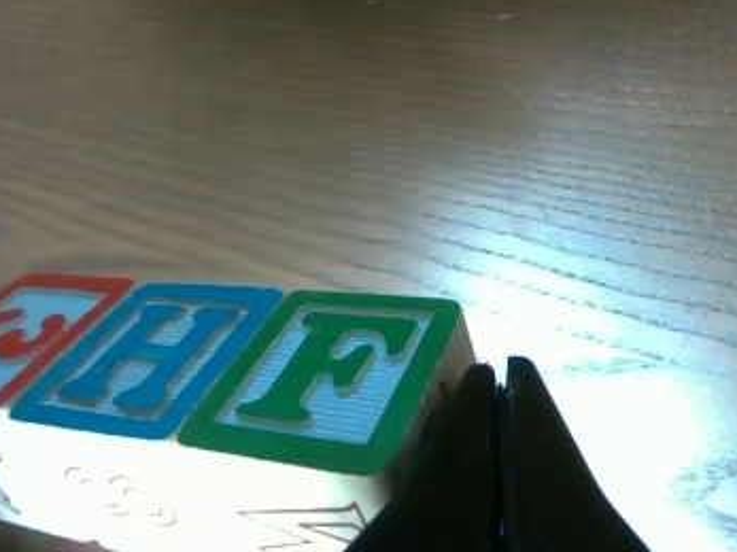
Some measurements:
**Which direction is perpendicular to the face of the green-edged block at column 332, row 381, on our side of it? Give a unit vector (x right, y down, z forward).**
(-0.22, -0.75, -0.62)

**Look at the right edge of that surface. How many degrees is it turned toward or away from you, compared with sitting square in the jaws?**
toward by 8 degrees

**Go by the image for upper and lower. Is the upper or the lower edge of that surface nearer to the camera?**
lower

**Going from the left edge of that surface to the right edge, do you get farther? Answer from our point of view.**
no

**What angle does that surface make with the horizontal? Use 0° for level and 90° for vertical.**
66 degrees

